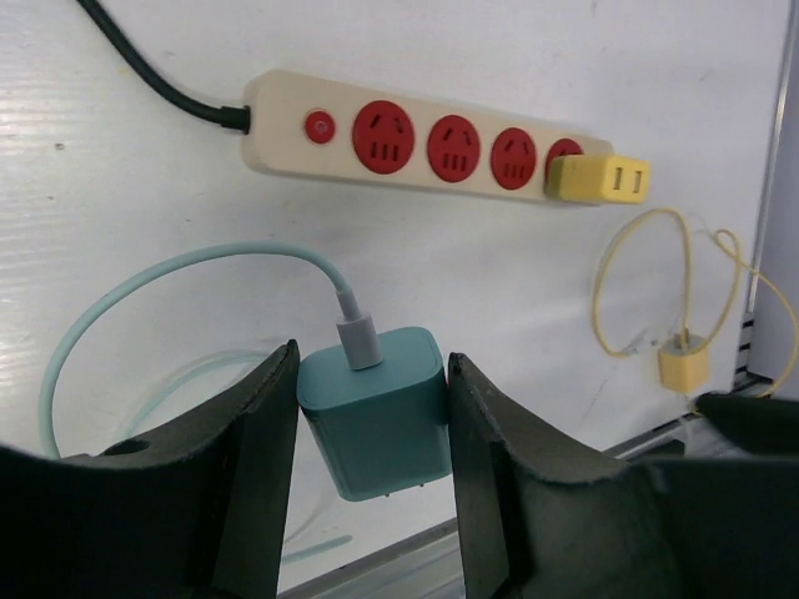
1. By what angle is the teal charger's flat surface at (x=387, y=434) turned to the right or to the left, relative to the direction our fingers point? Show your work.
Normal (right, down, forward): [0.17, 0.44, -0.88]
Fingers: [0.01, -0.77, 0.64]
Result: 11° to the right.
